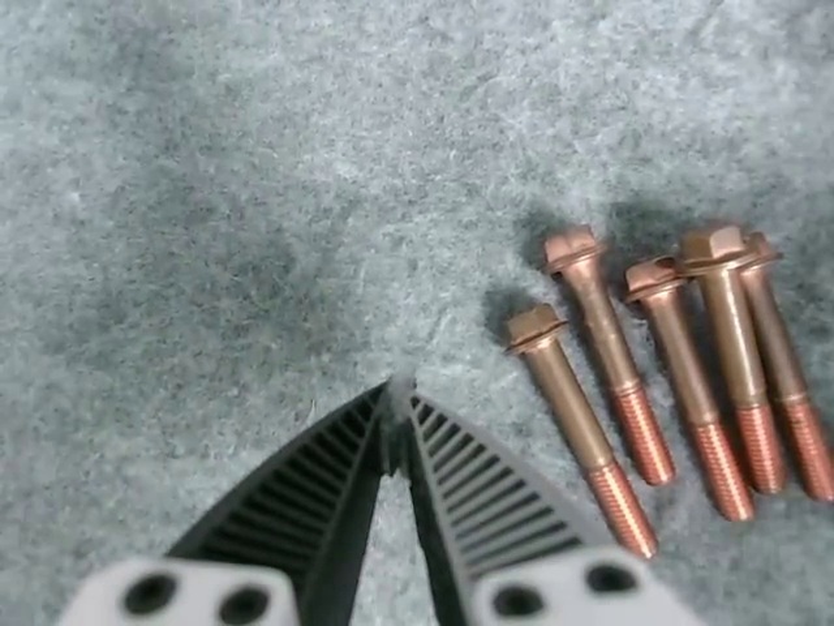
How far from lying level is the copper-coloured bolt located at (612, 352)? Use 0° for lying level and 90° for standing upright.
5 deg

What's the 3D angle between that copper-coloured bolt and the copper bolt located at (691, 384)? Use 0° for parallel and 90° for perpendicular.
2 deg

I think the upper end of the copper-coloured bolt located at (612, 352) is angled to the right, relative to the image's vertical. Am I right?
no

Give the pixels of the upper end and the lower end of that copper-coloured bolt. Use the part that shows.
(567, 231) and (662, 484)

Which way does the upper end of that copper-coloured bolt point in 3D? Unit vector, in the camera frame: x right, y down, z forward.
[-0.34, -0.94, 0.05]

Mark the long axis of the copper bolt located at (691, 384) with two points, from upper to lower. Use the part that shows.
(649, 260) and (738, 521)

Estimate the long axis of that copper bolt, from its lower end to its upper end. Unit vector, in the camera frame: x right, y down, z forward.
[-0.31, -0.95, 0.04]

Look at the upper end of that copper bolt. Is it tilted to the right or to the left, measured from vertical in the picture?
left

